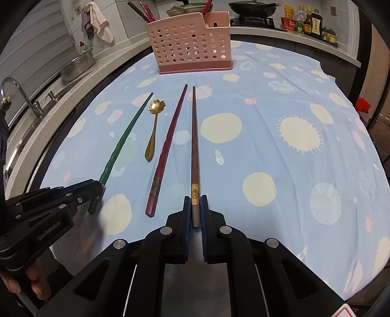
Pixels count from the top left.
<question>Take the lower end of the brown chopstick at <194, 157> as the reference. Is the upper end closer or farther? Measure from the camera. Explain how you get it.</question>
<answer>Ends: upper <194, 86>; lower <195, 228>
Axis, lower to upper (right, down, forward): [-0.01, -0.78, 0.63]
Result: Farther.</answer>
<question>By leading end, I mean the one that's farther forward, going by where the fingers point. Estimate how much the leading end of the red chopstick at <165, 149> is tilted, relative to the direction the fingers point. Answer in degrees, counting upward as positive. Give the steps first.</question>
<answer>Ends: upper <186, 84>; lower <149, 216>
Axis, lower to upper (right, down, forward): [0.11, -0.81, 0.58]
Fingers: [0.00, -0.22, 0.98]
Result: 42</answer>
